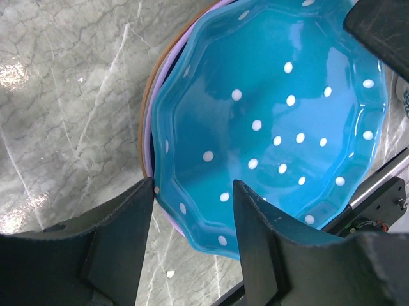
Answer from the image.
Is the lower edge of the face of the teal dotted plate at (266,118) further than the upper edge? yes
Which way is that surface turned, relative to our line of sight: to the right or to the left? to the right
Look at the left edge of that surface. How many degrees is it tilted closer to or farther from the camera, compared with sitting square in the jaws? 23 deg closer to the camera
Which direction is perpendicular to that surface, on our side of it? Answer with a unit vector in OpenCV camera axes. x=0.38, y=0.31, z=-0.87
